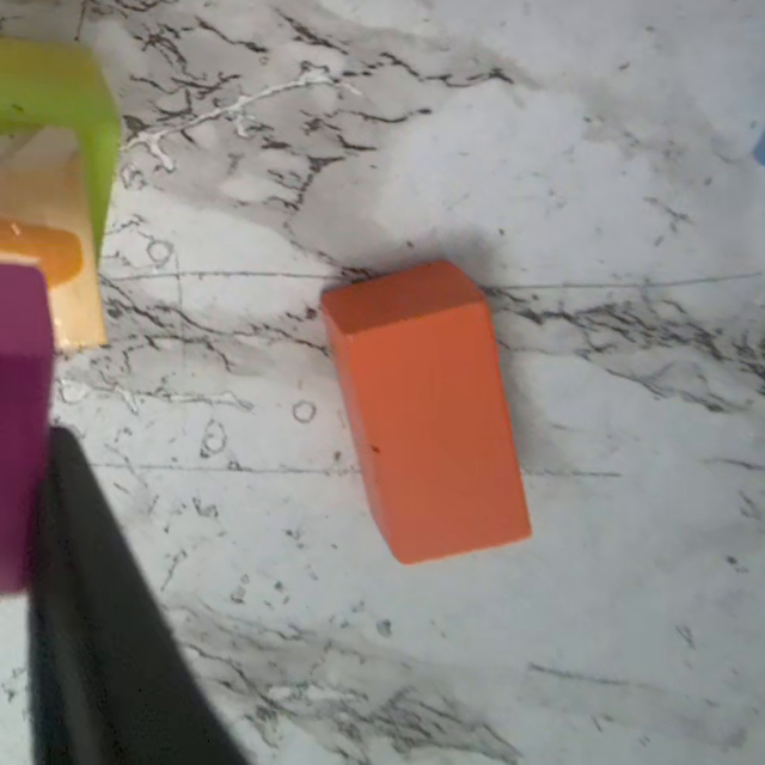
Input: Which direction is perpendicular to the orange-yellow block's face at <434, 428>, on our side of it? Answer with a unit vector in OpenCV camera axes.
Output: [0.36, 0.58, -0.73]
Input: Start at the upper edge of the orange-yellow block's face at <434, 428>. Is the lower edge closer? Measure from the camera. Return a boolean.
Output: False
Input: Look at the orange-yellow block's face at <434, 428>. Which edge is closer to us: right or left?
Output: Left
